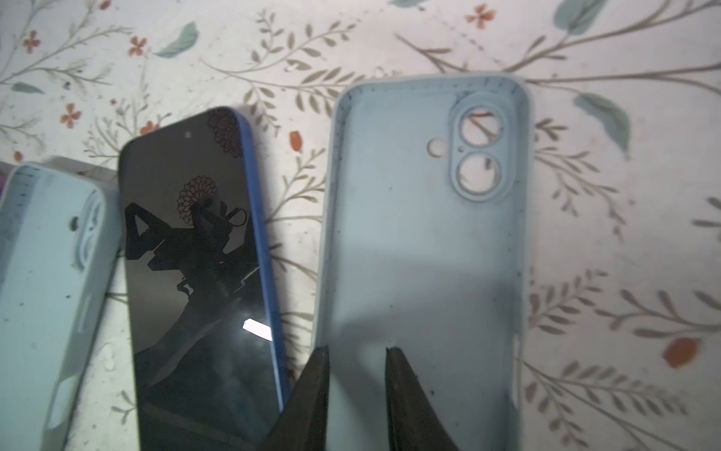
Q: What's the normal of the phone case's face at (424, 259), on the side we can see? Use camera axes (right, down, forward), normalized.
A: [-0.17, -0.07, -0.98]
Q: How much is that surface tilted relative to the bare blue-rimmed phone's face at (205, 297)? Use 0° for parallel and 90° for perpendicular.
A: 2°.
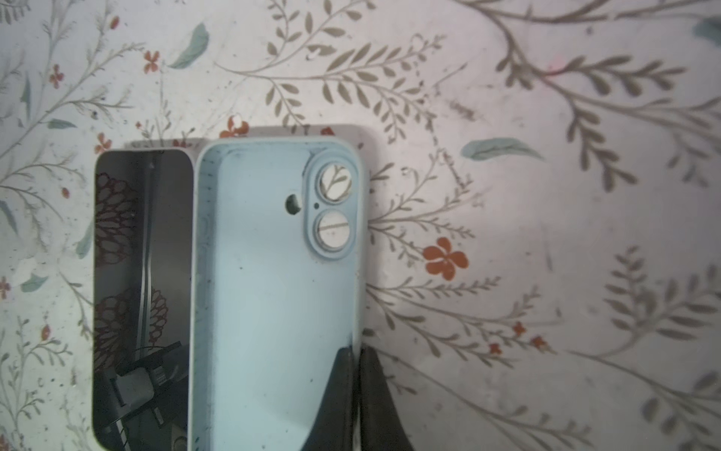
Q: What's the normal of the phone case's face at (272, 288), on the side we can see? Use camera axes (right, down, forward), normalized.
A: [-0.25, 0.01, -0.97]
